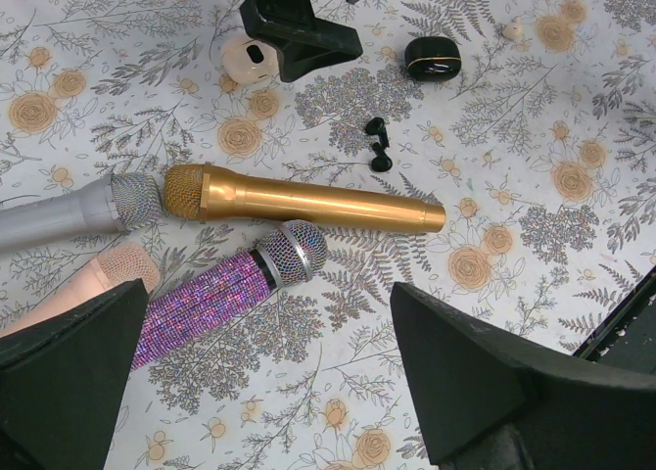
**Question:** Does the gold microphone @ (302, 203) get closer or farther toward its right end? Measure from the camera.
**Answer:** Farther.

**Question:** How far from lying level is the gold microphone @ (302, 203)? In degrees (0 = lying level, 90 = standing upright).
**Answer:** 6 degrees.

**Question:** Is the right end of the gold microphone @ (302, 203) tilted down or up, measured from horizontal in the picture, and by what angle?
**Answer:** Down by 7 degrees.

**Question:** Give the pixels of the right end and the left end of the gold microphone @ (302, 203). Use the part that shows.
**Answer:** (445, 220) and (164, 187)

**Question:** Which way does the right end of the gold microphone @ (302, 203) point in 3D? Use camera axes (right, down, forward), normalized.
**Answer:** (0.95, 0.10, 0.31)

